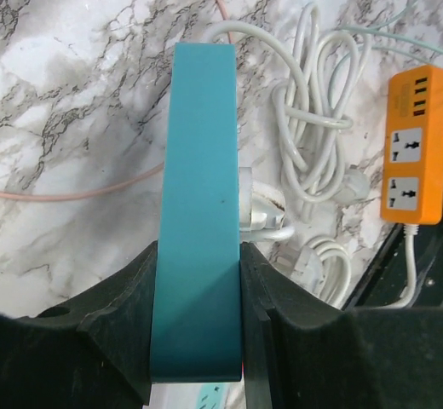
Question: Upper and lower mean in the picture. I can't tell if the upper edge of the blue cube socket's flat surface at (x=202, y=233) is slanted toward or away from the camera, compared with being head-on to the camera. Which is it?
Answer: Away from the camera

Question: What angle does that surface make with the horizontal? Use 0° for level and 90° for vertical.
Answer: 38°

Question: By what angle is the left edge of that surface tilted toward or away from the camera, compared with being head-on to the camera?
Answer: 3° away from the camera

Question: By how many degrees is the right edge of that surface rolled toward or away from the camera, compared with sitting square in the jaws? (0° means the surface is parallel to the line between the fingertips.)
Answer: 0°

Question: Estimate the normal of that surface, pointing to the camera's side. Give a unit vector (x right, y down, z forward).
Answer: [0.00, -0.40, -0.92]

